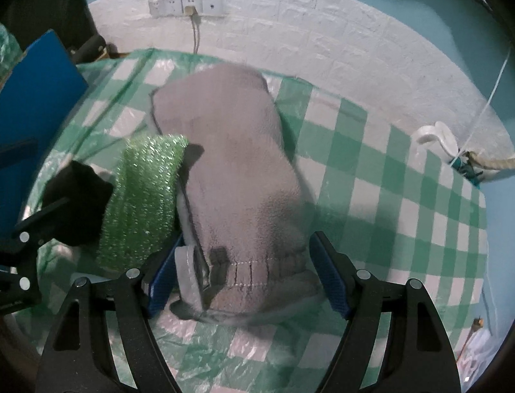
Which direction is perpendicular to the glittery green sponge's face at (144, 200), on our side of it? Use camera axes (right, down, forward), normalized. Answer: (-0.19, -0.06, -0.98)
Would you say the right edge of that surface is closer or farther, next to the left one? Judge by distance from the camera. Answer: Closer.
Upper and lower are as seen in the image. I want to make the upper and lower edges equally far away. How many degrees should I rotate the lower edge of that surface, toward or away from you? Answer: Turn it 4 deg away from me.
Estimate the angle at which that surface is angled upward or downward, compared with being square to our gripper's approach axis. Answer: 22 deg up.
